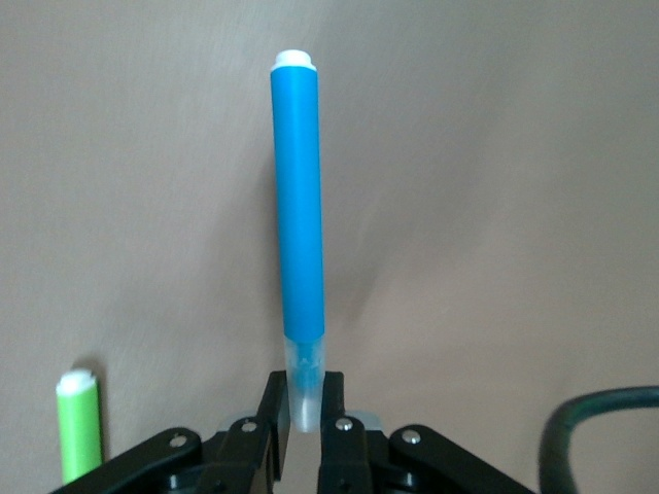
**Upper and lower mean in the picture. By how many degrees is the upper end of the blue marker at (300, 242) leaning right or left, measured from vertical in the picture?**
left by 2 deg

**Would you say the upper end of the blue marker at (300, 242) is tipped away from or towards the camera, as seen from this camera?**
towards

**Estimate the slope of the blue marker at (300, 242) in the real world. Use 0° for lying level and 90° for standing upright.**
7 deg

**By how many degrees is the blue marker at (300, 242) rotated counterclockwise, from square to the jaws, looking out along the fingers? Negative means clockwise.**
0

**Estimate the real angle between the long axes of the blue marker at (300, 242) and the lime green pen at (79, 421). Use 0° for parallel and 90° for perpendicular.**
7 deg

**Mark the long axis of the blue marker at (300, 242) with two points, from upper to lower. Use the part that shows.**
(294, 50) and (306, 431)

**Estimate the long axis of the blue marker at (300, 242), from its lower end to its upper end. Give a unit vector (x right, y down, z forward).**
[-0.01, -0.97, -0.24]

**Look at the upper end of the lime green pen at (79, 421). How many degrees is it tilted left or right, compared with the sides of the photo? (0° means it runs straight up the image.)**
left by 4 deg

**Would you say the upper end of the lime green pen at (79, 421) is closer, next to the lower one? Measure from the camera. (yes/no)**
yes

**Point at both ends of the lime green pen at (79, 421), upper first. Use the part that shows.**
(75, 369) and (83, 478)

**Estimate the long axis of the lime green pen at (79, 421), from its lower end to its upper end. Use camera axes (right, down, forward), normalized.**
[0.01, -0.99, -0.13]

